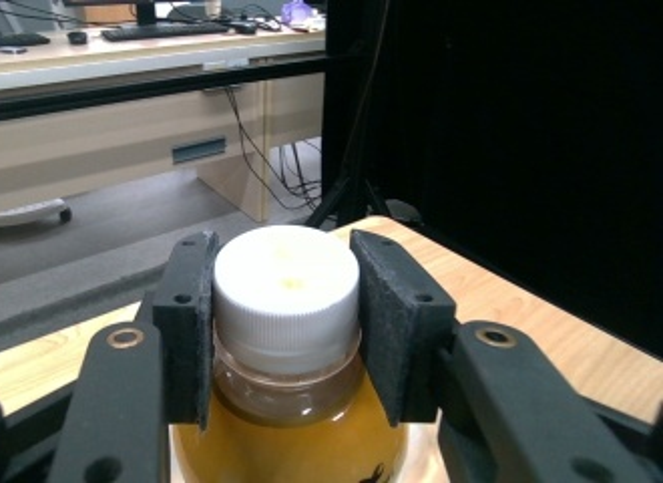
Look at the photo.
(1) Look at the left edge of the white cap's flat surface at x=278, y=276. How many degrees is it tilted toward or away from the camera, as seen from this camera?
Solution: toward by 3 degrees
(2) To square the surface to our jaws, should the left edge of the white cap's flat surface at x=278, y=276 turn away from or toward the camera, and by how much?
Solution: turn it toward the camera by 1 degree
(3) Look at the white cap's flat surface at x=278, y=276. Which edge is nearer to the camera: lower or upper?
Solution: lower
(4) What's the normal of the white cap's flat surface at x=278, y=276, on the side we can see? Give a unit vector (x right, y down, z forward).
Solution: x=0.10, y=-0.83, z=-0.55
